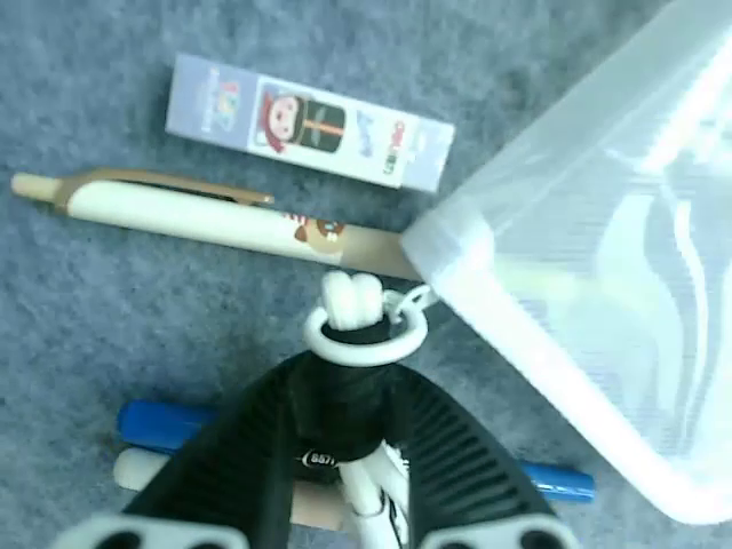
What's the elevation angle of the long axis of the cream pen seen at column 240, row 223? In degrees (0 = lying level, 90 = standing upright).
2 degrees
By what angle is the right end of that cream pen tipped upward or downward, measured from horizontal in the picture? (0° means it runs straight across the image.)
12 degrees downward
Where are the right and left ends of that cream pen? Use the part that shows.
column 424, row 263 and column 12, row 173
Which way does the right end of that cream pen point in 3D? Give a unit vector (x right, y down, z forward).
[0.98, 0.21, 0.08]
